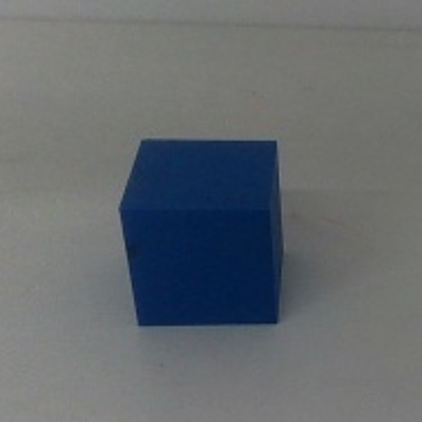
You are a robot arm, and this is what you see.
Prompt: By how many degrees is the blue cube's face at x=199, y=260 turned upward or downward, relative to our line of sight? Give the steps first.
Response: Normal (right, down, forward): [-0.08, 0.57, -0.82]
Result: 38° downward.

